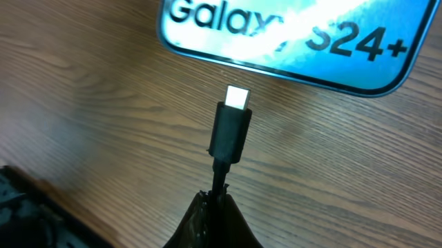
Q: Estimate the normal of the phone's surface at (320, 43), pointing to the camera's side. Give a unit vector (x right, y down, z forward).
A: x=-0.26, y=0.12, z=-0.96
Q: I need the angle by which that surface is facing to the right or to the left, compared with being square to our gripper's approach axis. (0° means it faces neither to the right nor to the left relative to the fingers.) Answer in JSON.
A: {"direction": "left", "degrees": 16}
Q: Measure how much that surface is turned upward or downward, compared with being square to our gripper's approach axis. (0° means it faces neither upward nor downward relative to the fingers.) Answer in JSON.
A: {"direction": "up", "degrees": 18}
